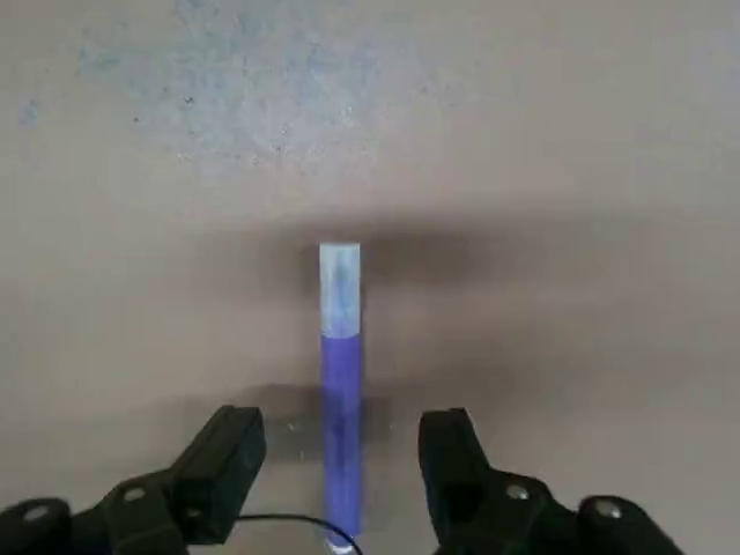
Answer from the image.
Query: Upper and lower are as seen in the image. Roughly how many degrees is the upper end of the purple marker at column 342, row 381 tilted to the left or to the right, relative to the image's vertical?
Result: To the left by 1 degree
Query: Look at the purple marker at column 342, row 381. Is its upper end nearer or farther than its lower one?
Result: Nearer
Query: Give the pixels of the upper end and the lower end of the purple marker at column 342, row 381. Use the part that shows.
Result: column 340, row 243 and column 344, row 537
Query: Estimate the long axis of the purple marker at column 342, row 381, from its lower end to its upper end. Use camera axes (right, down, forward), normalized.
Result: x=0.00, y=-0.99, z=-0.16
